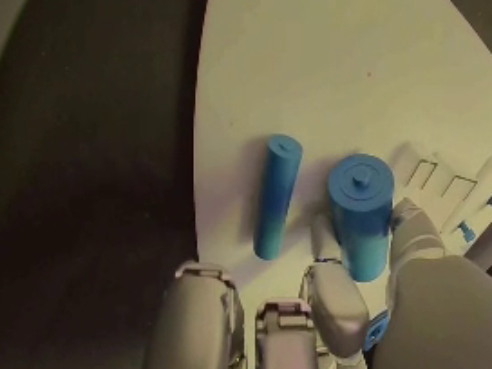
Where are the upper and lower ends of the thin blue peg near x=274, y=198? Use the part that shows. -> x=288, y=136 and x=264, y=259
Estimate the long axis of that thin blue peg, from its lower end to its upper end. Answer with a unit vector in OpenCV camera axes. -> (0.11, -0.79, -0.60)
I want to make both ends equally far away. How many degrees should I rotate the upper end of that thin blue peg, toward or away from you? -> turn it 40 degrees away from me
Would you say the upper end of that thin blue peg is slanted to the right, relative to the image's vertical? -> yes
